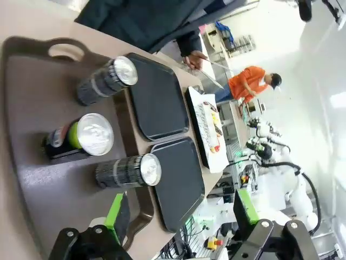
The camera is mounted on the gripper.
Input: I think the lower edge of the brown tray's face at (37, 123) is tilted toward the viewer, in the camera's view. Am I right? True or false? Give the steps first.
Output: Normal (right, down, forward): (0.86, -0.23, -0.46)
Result: true
